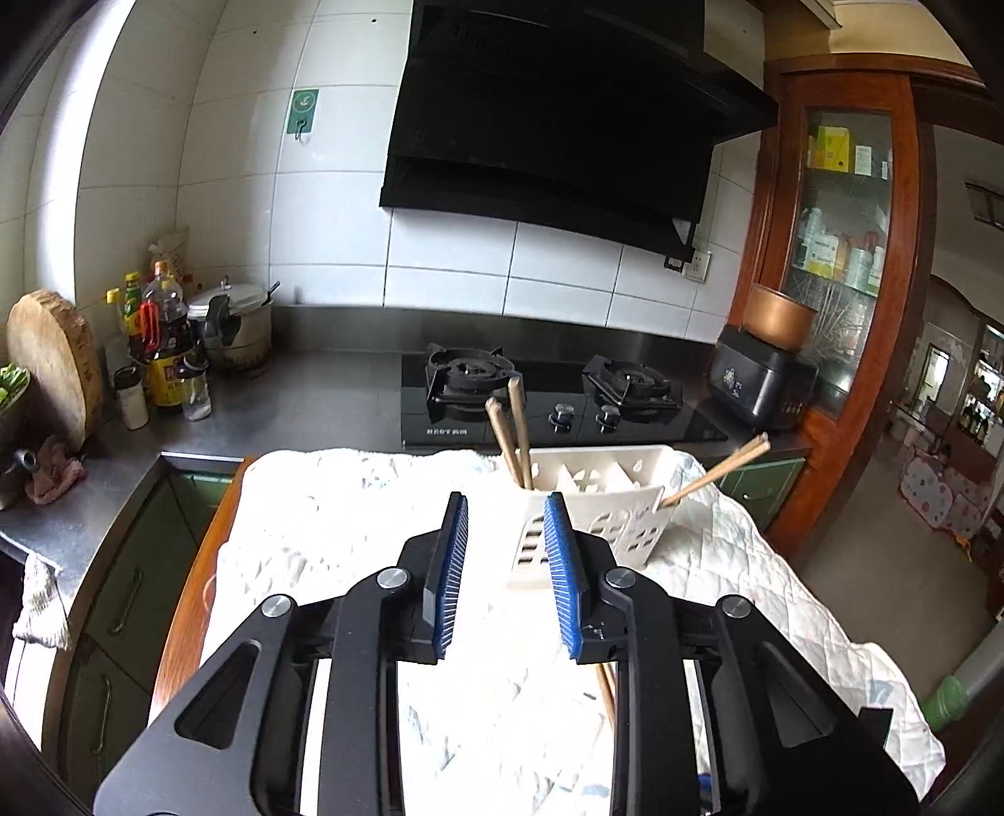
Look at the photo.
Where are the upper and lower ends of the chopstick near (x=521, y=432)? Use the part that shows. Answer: (x=513, y=376) and (x=529, y=489)
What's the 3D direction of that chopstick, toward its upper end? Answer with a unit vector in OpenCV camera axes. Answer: x=-0.14, y=-0.79, z=-0.60
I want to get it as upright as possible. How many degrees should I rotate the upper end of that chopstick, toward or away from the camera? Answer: turn it away from the camera by 15°
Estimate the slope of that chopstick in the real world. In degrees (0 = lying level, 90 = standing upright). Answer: 70°
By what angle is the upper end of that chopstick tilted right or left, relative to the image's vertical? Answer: left by 8°
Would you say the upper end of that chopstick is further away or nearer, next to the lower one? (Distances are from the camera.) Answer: nearer
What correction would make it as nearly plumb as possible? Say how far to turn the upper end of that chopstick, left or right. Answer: turn it right by 14°
